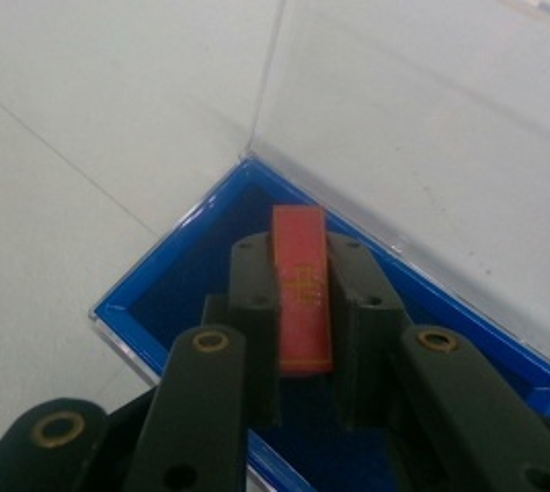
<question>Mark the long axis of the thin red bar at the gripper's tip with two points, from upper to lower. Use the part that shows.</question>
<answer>column 301, row 204 and column 304, row 374</answer>
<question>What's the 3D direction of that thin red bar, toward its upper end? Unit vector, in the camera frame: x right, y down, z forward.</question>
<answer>[0.00, -0.93, 0.37]</answer>
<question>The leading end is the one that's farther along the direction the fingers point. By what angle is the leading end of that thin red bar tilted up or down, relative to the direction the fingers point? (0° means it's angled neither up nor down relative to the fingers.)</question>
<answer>Up by 50°.</answer>
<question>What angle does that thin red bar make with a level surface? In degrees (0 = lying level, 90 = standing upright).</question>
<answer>1°.</answer>
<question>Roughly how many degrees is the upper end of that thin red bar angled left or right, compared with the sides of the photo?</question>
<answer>Left by 1°.</answer>
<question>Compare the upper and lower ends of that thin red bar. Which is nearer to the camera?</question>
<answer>The lower end.</answer>
